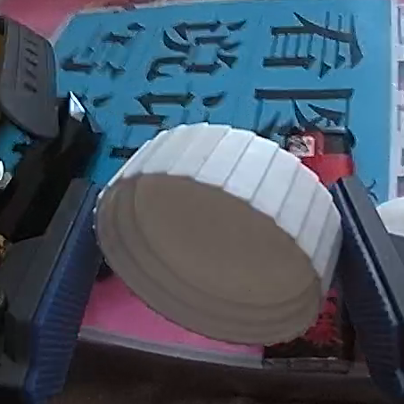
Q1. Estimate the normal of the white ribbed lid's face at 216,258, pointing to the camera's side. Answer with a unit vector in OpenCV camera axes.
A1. (-0.36, 0.56, -0.75)

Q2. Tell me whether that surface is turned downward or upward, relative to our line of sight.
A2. Downward

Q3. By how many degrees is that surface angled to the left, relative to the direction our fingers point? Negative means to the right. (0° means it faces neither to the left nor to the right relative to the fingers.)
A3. 20

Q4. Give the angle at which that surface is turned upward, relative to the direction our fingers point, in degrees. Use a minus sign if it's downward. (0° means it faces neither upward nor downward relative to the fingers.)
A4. -6

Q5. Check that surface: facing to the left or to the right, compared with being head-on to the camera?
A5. To the left

